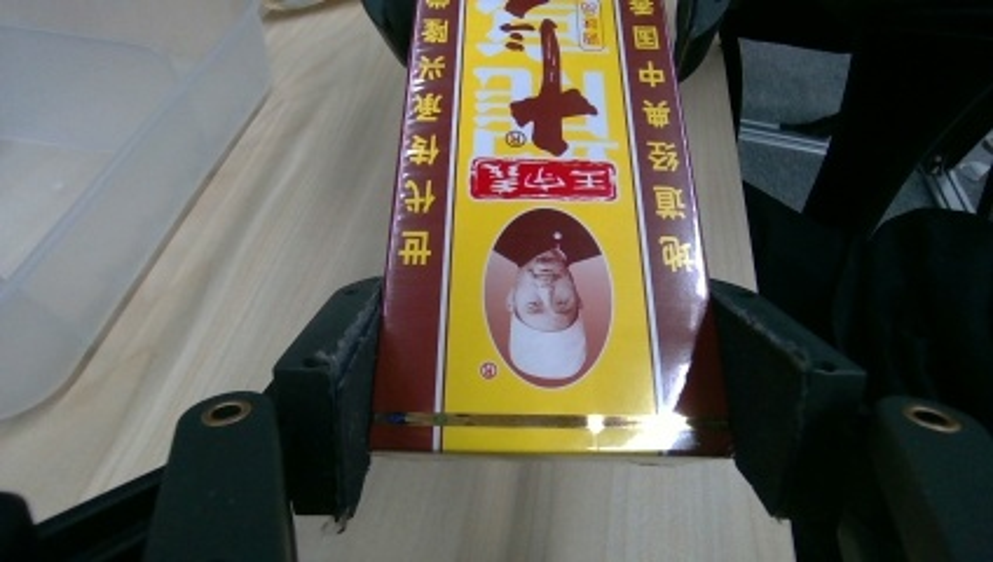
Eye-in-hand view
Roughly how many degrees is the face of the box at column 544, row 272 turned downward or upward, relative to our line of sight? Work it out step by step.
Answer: Normal (right, down, forward): x=-0.01, y=-0.27, z=-0.96
Result: 17 degrees up
